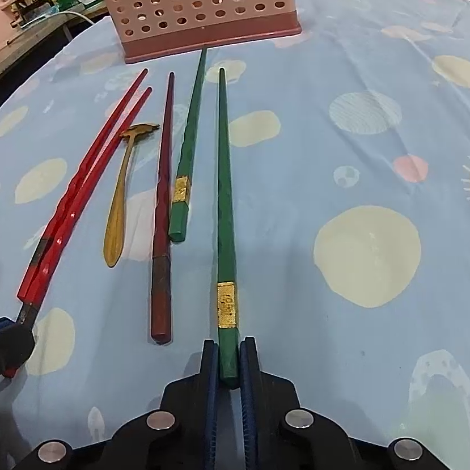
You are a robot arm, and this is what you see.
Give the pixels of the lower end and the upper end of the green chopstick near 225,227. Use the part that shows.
228,387 and 222,68
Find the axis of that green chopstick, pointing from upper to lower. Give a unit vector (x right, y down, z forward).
x=0.03, y=0.77, z=-0.64
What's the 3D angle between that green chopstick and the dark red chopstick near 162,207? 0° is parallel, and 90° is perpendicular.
4°
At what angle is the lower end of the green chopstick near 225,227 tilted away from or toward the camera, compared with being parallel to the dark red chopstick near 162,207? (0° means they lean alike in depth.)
0°
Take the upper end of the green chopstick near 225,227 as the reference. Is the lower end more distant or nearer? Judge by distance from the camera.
nearer
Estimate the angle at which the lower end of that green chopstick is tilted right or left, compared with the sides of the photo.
1° right
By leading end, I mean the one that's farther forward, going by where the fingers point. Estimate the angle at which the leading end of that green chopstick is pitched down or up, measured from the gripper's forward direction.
40° up
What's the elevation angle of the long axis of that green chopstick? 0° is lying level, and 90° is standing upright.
1°
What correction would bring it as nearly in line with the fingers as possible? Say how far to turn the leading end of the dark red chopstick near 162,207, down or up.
turn it 40° down
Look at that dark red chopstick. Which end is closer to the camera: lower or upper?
lower
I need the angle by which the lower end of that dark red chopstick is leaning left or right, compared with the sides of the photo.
2° left
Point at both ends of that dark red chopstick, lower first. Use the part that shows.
160,343 and 171,72
